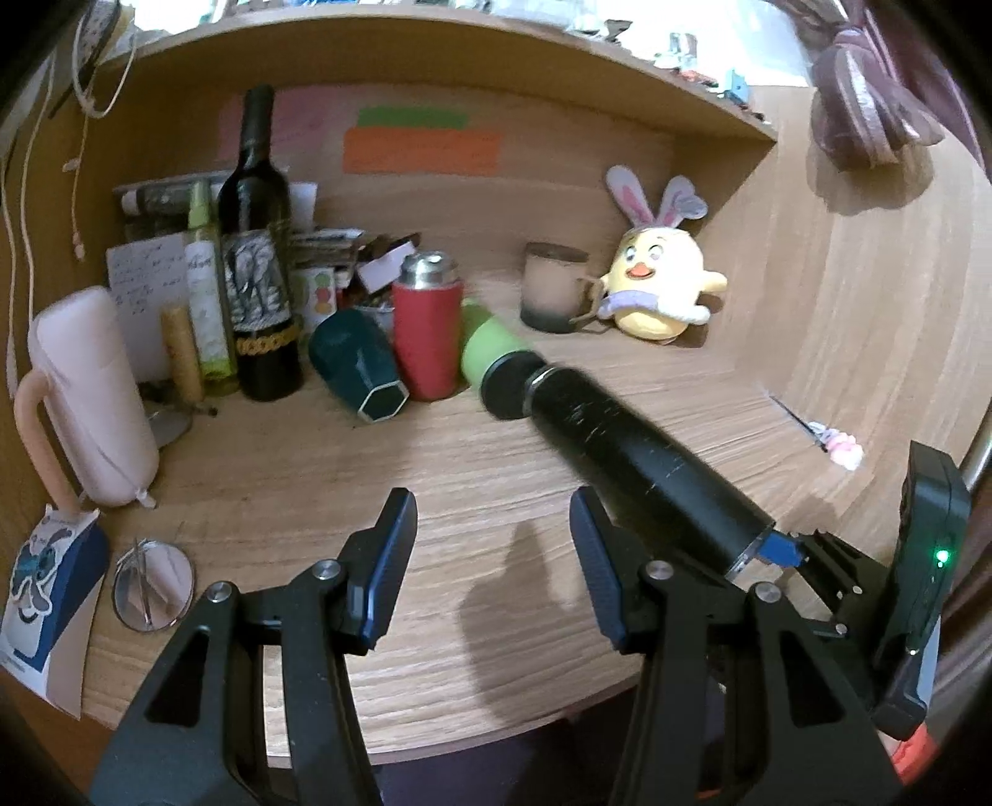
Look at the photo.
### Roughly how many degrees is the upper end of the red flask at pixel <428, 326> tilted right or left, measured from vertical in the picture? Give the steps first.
Ends: upper <428, 252>; lower <429, 401>
Result: 0 degrees

